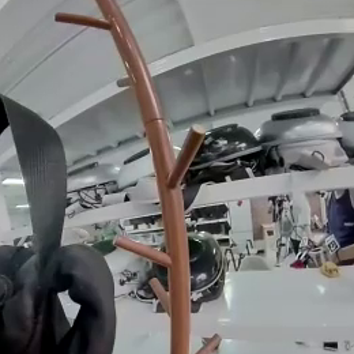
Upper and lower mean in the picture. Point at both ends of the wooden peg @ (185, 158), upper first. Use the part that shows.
(200, 127) and (170, 188)

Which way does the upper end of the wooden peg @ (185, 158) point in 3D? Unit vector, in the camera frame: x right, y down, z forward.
x=0.33, y=-0.64, z=-0.70

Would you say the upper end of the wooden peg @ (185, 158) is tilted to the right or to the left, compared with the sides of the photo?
Right

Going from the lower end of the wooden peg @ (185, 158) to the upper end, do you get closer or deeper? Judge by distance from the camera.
Closer

